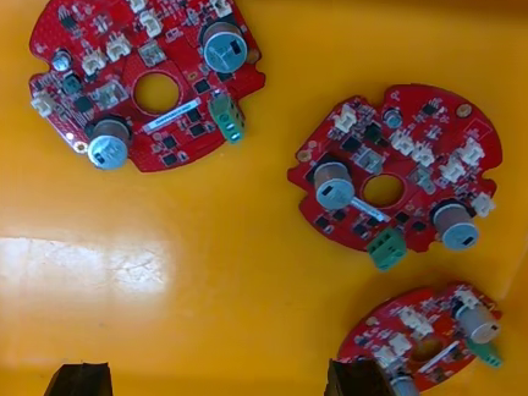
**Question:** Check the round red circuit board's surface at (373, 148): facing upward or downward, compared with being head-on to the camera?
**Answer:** Down

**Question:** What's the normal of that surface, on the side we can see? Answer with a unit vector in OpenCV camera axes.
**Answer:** [0.01, 0.60, -0.80]

